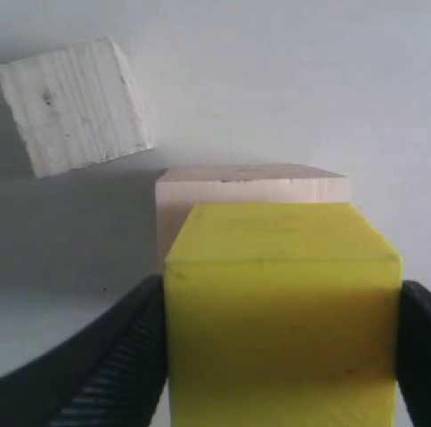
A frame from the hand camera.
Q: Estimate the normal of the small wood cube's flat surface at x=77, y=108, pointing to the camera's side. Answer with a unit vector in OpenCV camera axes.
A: (0.01, 0.17, -0.99)
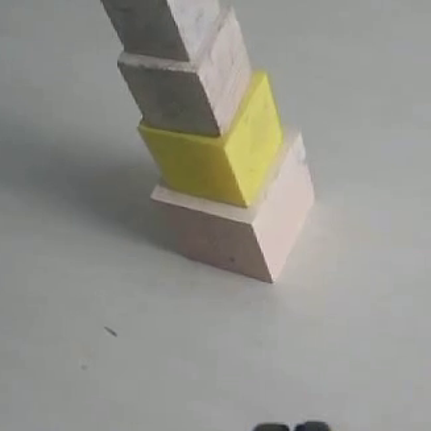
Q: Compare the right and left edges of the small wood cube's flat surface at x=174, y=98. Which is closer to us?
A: The right edge
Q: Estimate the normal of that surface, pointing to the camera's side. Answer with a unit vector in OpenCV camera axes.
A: (-0.40, 0.79, -0.47)
